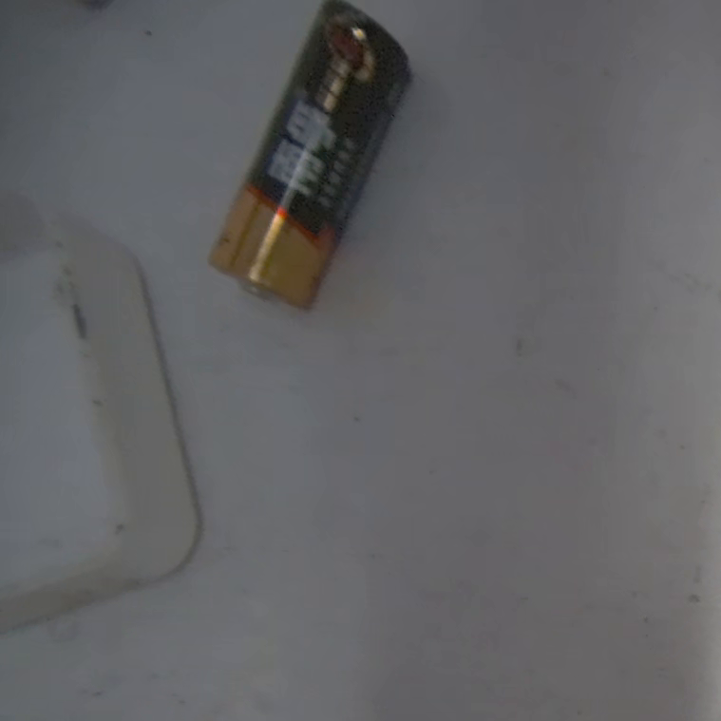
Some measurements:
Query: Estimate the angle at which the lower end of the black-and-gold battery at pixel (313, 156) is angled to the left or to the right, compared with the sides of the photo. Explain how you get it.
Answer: Ends: lower (261, 291); upper (367, 15)
Result: 21 degrees left
